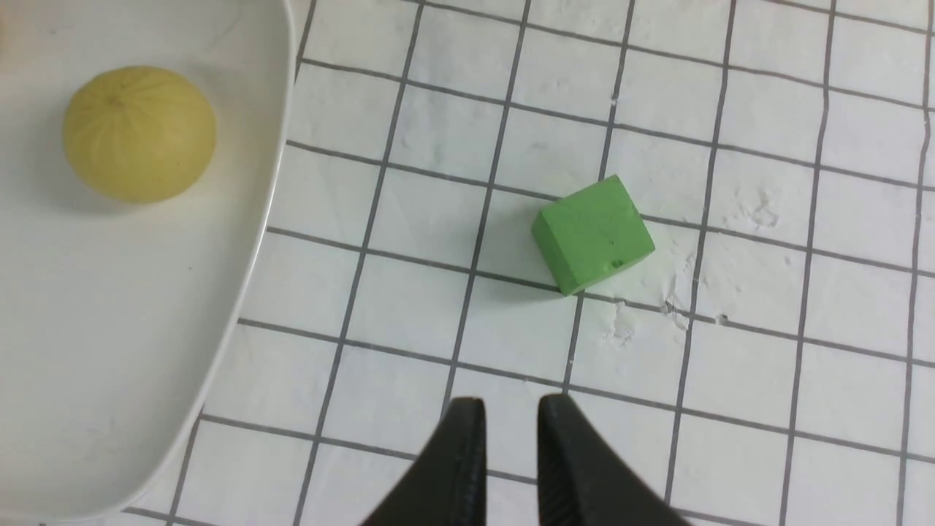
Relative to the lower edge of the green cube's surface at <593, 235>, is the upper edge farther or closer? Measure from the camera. Farther
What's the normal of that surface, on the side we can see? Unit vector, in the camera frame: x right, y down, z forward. x=0.02, y=-0.18, z=-0.98
